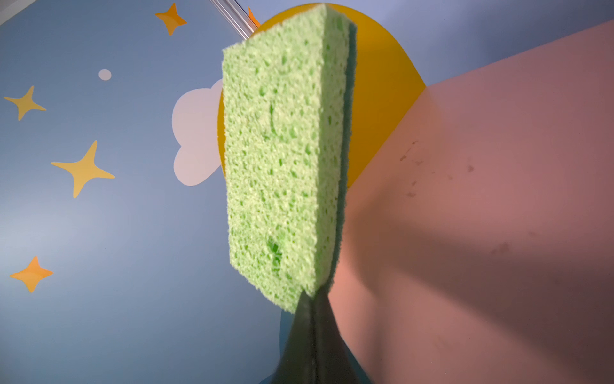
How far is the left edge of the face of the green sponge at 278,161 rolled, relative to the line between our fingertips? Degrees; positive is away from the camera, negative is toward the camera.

42

